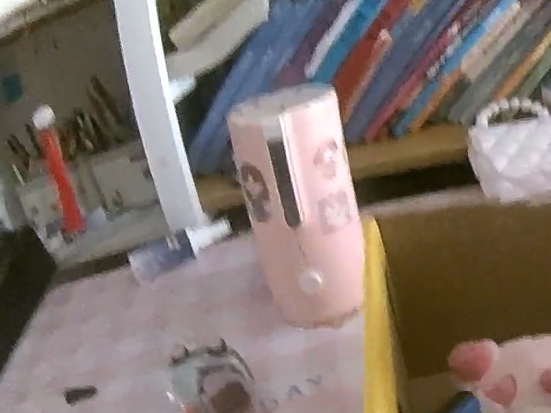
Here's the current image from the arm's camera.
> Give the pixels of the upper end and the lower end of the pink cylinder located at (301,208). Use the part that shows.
(279,90) and (331,324)
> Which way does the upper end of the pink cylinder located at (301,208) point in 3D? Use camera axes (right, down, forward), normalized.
x=-0.24, y=-0.91, z=-0.34
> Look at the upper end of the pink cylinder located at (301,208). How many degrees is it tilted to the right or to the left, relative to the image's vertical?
To the left by 12°
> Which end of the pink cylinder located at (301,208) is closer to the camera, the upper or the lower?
The upper end
